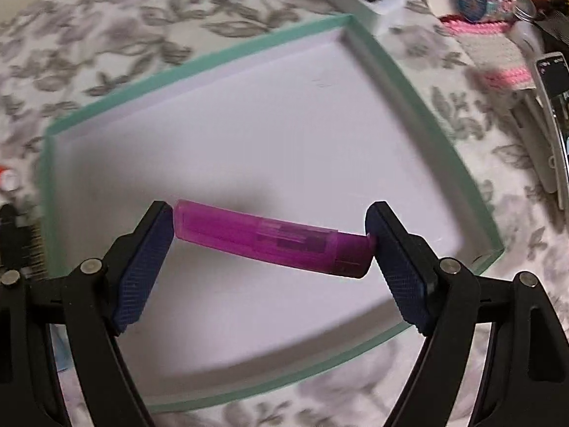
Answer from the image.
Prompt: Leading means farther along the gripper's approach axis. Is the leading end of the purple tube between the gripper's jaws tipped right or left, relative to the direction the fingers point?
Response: left

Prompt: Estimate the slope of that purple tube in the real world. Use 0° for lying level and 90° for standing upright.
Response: 8 deg

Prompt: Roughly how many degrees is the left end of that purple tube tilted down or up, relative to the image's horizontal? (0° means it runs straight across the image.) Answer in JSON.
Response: {"direction": "up", "degrees": 13}

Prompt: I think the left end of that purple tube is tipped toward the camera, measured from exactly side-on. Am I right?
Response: no

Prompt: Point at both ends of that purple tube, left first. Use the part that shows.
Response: (171, 215) and (372, 260)

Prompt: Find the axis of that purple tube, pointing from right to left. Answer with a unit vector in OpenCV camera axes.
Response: (-0.96, -0.19, 0.18)

